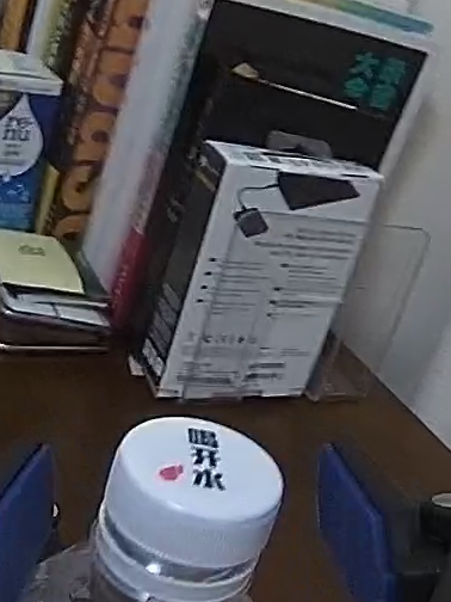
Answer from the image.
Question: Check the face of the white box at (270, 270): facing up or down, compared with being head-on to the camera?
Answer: Down

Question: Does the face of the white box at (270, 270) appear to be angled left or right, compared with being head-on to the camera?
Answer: Right

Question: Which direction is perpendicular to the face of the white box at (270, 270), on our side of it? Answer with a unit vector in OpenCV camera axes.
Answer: [0.41, 0.48, -0.78]

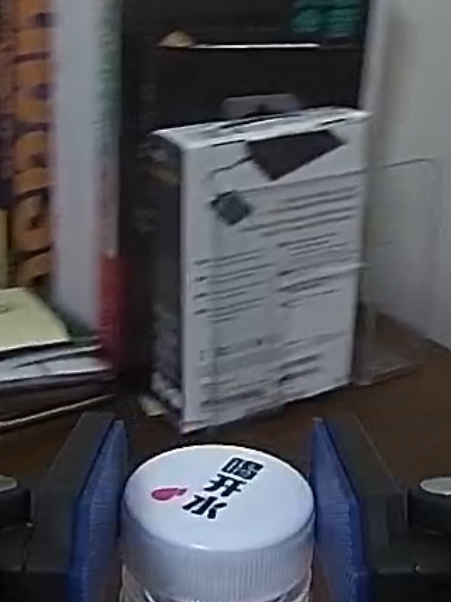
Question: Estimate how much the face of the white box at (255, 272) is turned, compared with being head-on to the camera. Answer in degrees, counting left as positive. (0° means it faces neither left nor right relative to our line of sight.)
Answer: -34

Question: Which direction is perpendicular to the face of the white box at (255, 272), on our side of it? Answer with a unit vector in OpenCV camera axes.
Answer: [0.51, 0.35, -0.78]

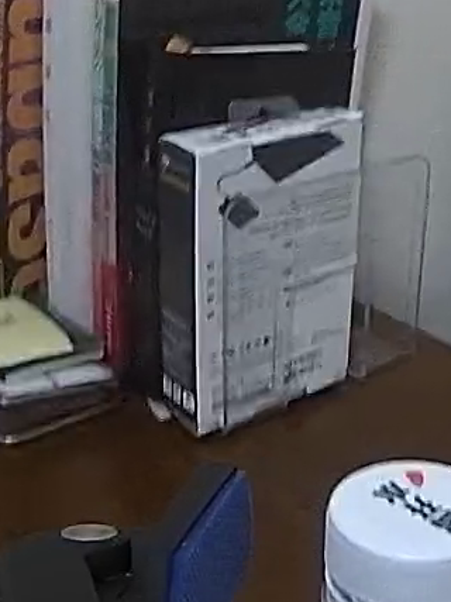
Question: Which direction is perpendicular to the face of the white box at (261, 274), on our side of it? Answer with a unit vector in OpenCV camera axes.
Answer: [0.59, 0.33, -0.74]

